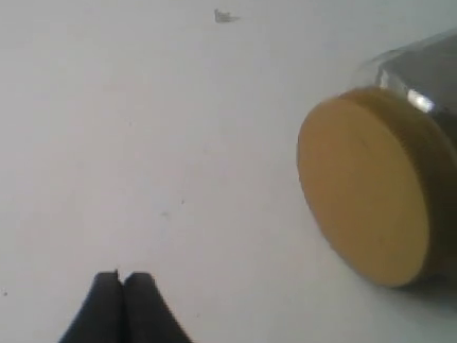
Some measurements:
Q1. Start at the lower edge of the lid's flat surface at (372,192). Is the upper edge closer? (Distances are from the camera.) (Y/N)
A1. Y

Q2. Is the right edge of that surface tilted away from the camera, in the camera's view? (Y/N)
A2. N

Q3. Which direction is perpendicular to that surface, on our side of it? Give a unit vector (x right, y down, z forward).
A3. [-0.86, 0.26, -0.44]

